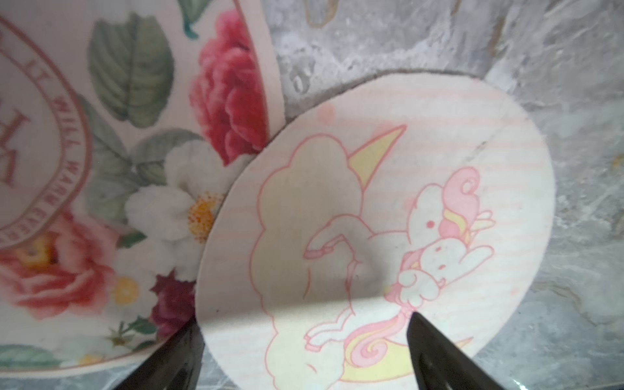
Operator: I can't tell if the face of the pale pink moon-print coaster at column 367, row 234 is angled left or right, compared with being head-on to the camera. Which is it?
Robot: right
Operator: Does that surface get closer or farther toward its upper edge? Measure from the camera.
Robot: closer
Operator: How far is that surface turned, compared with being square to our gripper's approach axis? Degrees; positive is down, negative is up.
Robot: -5
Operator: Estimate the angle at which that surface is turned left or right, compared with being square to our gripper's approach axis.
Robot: 11° right
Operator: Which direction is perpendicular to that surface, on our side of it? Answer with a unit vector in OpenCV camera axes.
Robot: [0.20, 0.36, -0.91]
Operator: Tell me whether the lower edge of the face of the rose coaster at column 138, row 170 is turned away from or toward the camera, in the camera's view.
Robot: away
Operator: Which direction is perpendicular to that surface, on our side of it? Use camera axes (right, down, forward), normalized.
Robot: [0.21, 0.35, -0.91]
